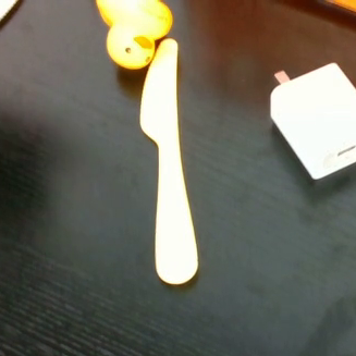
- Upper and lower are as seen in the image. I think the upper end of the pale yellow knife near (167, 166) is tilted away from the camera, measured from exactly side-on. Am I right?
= Yes.
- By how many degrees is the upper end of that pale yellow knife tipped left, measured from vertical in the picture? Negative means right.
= 6
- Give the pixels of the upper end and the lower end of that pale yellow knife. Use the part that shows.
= (153, 38) and (180, 284)
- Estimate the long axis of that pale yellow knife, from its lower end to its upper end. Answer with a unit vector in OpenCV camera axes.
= (-0.08, -0.81, 0.58)
